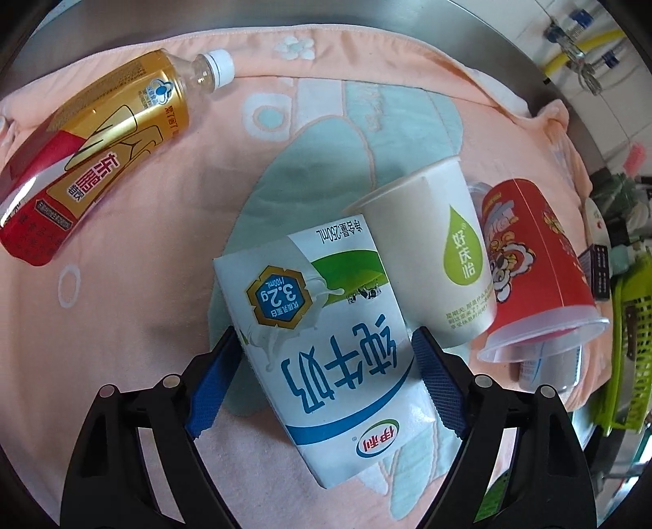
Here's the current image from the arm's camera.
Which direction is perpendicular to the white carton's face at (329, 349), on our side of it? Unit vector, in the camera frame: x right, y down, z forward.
(0.27, -0.20, -0.94)
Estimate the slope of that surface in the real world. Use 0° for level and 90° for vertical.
2 deg.
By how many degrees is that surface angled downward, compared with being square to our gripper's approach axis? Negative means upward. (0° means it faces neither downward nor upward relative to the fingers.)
-28
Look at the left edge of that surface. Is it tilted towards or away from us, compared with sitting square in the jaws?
Towards us.
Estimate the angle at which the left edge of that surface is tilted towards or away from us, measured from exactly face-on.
17 deg towards us.
